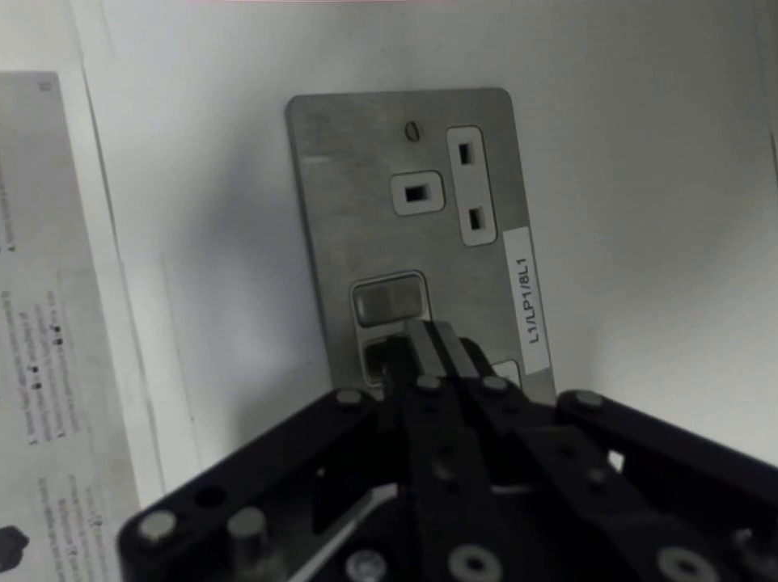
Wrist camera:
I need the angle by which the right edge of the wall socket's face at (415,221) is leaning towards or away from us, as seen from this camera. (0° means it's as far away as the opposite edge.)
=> away by 34°
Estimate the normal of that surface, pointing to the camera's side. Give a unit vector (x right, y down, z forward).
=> x=0.51, y=-0.03, z=-0.86
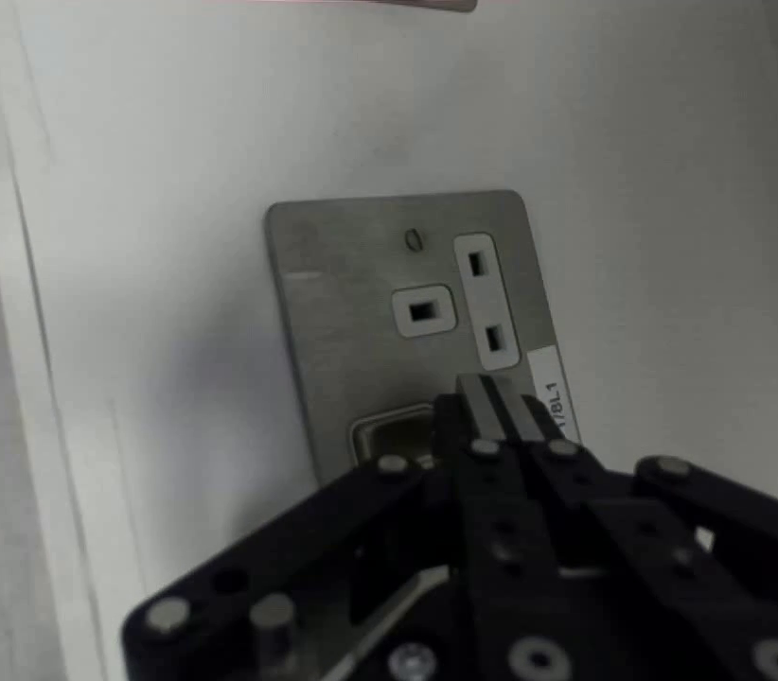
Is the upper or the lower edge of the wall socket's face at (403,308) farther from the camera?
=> upper
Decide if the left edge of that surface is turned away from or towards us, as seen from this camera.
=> towards
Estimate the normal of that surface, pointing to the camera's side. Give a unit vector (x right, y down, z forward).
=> x=0.49, y=-0.17, z=-0.85
